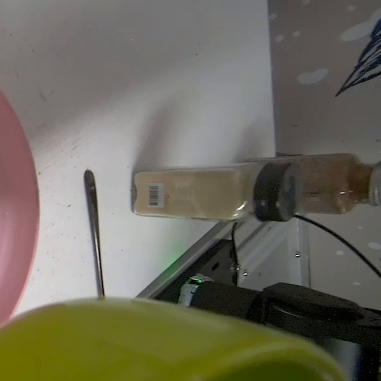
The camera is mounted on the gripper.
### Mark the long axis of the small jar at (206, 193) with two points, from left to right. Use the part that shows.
(132, 196) and (301, 190)

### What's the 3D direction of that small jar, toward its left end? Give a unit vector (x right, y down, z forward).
[-0.94, 0.00, 0.33]

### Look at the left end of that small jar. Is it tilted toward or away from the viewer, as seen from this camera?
Away from the viewer

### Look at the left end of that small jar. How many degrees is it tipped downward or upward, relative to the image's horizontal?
2 deg downward

